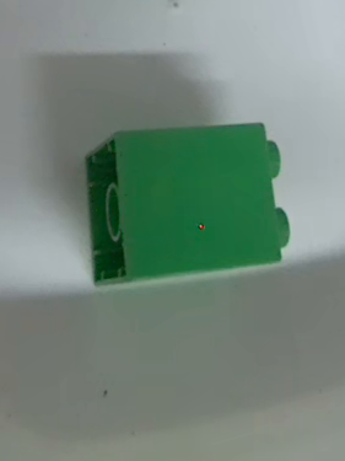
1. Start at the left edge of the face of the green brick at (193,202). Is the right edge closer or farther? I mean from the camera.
Farther.
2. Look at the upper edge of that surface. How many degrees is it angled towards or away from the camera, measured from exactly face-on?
5 degrees away.
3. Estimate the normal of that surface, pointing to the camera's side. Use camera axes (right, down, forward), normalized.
x=0.31, y=-0.06, z=-0.95
